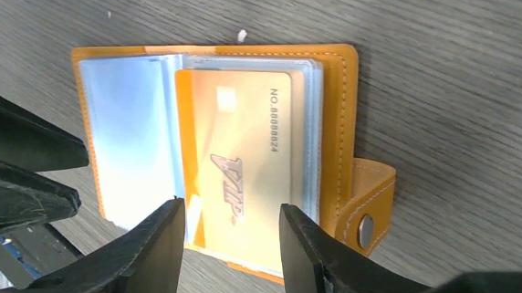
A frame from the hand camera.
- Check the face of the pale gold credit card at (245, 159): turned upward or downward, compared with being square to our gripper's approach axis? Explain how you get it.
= Normal (right, down, forward): [-0.48, 0.27, -0.84]
Fingers: [-0.04, -0.74, 0.67]
Result: up
